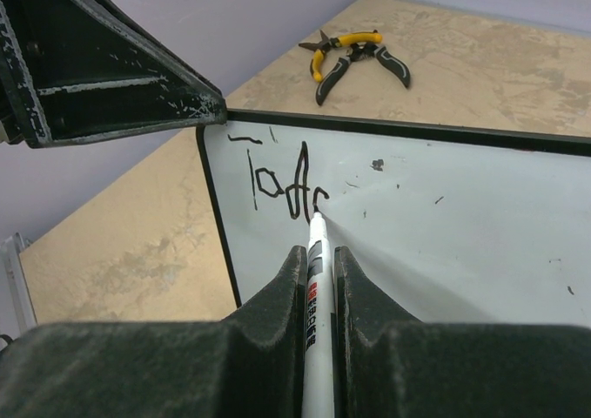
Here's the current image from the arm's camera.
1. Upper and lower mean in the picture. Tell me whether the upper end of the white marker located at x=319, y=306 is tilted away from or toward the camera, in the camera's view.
away from the camera
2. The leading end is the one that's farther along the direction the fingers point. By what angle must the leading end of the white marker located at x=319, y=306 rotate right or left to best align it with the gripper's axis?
turn it 1° right
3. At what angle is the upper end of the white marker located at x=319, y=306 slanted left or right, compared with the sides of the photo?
0°
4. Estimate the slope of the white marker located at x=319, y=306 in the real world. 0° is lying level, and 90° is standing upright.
31°
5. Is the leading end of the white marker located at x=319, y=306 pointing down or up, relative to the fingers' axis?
down
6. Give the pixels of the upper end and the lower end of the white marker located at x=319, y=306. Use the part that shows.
x=318, y=207 and x=320, y=417
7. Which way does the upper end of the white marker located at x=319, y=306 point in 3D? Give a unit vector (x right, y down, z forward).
(0.06, -0.33, 0.94)
